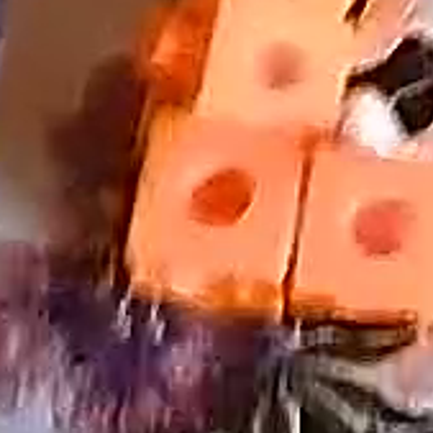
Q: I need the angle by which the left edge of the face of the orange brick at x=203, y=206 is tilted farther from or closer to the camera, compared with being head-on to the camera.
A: farther from the camera by 5°
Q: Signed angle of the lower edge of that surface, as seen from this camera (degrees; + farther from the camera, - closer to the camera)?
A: -16
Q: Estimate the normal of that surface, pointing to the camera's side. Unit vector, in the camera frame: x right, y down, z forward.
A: x=-0.07, y=-0.27, z=-0.96
